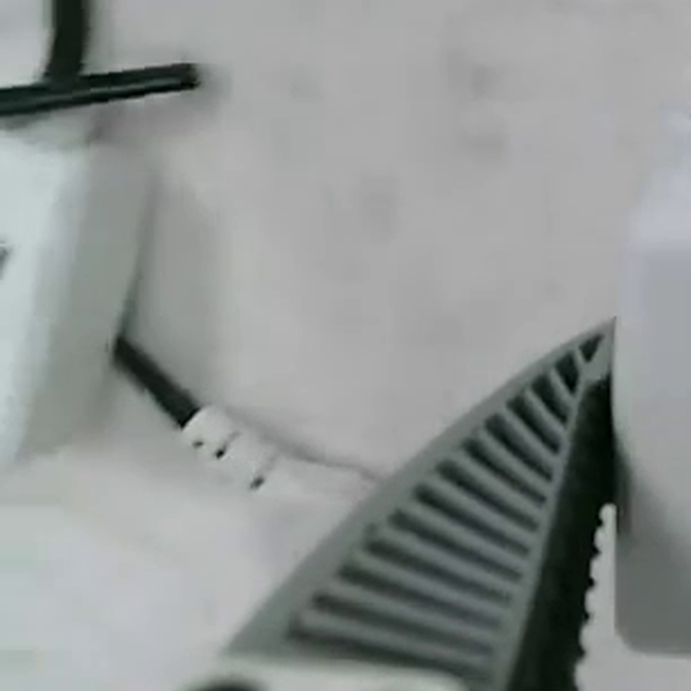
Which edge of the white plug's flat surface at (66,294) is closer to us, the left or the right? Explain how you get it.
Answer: Normal (right, down, forward): [0.84, 0.38, -0.40]
Result: The left edge
